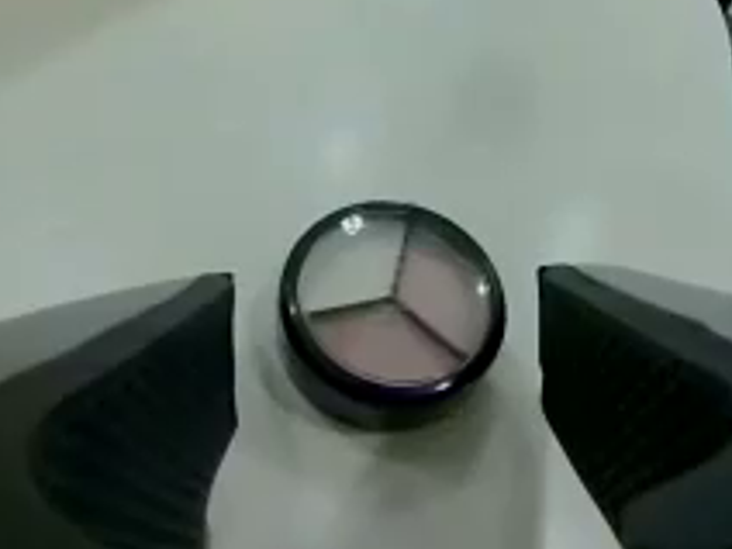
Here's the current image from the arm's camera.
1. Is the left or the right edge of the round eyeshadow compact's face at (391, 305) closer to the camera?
The left edge
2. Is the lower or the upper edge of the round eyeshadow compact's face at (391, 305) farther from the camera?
The upper edge
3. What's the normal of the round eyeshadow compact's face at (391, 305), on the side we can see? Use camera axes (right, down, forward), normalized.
[0.12, -0.48, -0.87]
